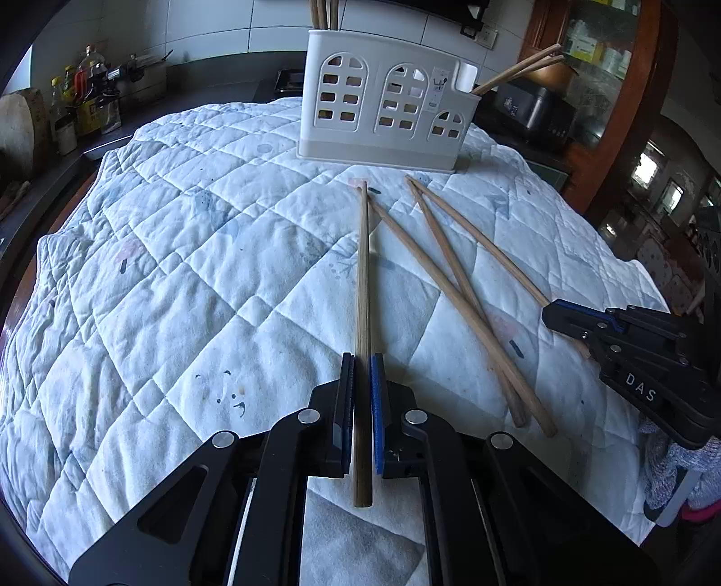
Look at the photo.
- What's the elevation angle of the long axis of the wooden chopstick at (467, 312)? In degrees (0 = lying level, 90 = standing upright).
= 1 deg.
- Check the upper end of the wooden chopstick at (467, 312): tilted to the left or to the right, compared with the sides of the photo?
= Left.
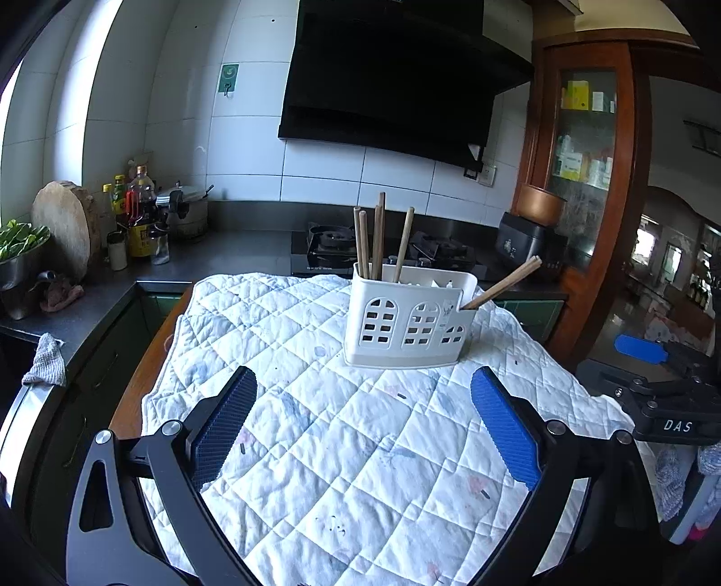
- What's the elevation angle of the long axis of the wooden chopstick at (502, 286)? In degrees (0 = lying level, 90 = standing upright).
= 55 deg.
